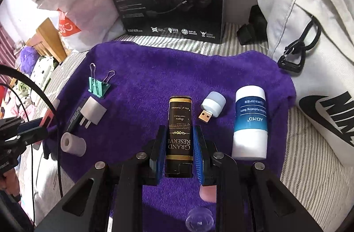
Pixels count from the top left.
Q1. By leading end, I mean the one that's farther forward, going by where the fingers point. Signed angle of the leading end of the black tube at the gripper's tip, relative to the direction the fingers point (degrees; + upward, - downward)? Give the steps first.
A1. Ends: upper x=181, y=95; lower x=177, y=178
Axis, lower to upper (right, down, forward): x=0.06, y=-0.95, z=0.30
Fingers: x=0.02, y=-0.40, z=0.92
Result: 49

